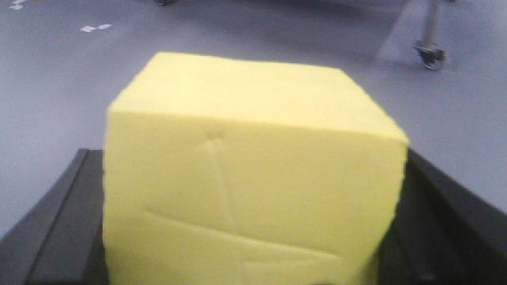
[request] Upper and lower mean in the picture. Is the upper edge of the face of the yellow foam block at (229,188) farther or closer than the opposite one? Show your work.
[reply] Normal (right, down, forward): (-0.01, 0.46, -0.89)
Result: closer
